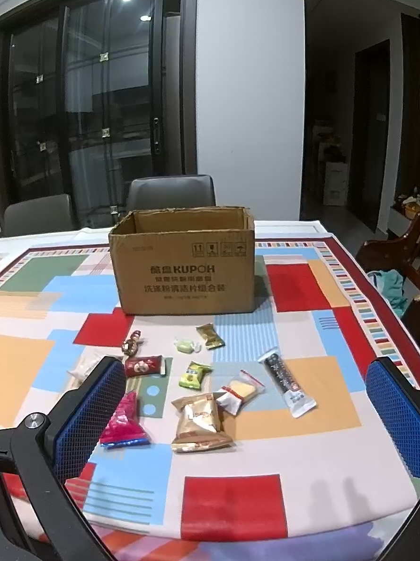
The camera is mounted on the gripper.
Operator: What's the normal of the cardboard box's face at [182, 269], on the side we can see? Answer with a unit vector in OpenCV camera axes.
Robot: [-0.05, 0.49, -0.87]
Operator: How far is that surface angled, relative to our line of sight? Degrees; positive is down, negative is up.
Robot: 27
